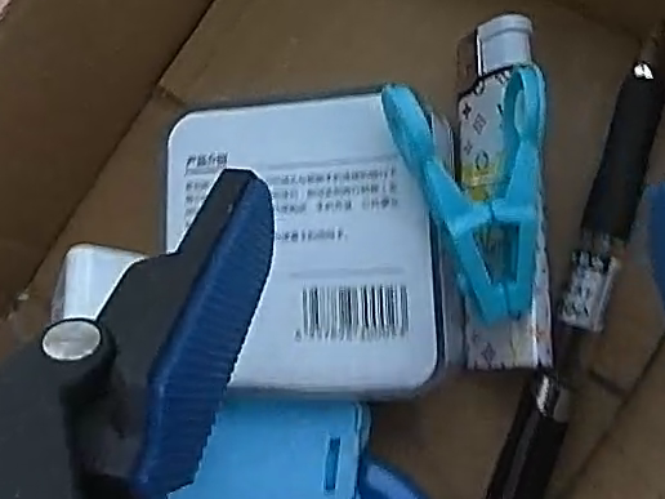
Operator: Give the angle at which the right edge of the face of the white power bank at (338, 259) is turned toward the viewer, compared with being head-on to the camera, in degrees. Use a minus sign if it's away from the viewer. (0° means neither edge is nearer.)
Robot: 20
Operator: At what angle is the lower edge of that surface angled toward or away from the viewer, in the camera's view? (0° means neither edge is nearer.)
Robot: 4° toward the viewer
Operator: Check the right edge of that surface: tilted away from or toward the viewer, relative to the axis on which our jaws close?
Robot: toward the viewer
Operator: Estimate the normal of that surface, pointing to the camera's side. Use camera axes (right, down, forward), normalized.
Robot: x=-0.35, y=-0.07, z=-0.93
